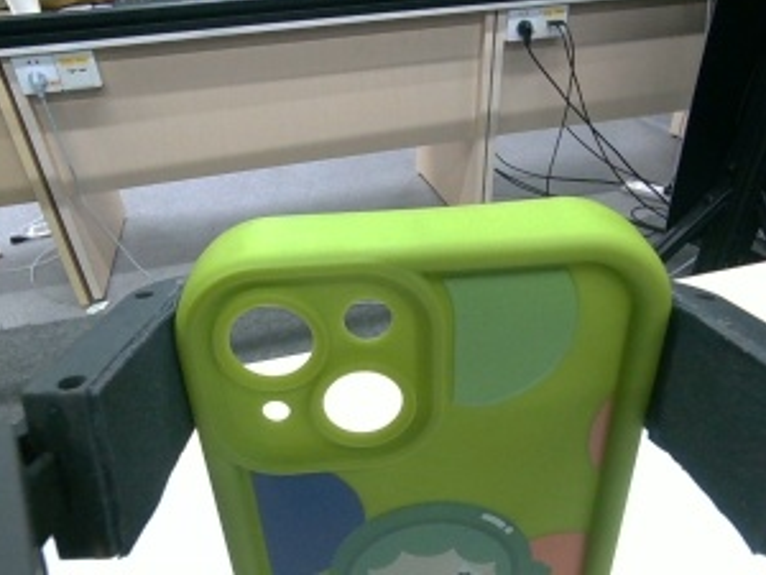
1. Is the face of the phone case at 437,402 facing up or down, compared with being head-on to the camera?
down
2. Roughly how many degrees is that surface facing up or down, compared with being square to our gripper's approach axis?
3 degrees down
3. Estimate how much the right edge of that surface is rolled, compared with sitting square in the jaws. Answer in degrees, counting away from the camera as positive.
2
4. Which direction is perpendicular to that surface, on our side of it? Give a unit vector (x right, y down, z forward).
x=0.07, y=0.38, z=-0.92
